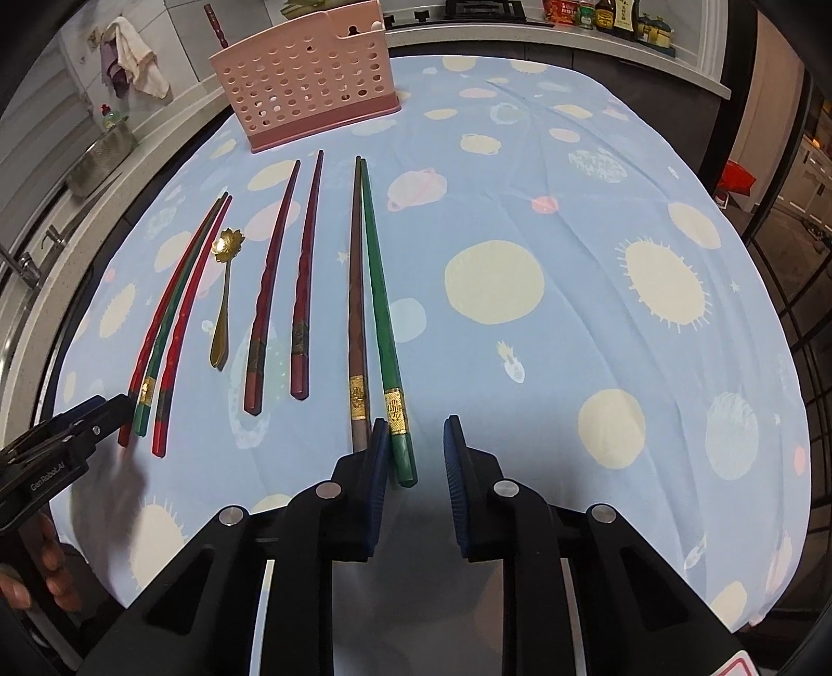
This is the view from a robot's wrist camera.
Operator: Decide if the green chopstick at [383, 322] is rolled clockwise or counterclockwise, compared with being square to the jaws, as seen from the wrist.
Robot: CCW
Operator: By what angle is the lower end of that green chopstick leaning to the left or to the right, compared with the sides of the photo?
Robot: 8 degrees right
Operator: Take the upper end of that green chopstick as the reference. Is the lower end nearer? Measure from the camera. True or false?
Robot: true
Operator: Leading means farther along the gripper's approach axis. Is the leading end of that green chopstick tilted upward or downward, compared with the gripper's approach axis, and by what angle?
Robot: 46 degrees up
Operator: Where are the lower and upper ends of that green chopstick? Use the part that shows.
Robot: [409, 487] and [363, 158]
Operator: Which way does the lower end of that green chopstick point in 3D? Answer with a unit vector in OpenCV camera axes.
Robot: x=0.17, y=0.84, z=-0.51
